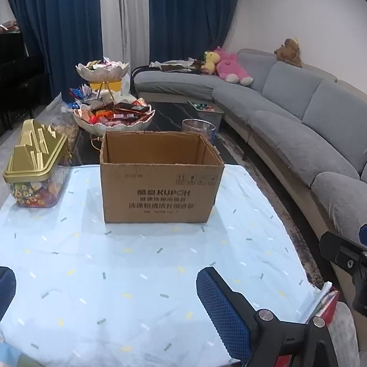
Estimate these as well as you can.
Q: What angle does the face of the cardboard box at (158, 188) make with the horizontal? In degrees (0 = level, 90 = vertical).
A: 89 degrees
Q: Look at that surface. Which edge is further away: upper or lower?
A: Lower
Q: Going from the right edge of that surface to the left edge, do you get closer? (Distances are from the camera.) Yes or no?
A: Yes
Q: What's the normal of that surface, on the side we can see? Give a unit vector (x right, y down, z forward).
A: (0.20, 0.61, -0.77)
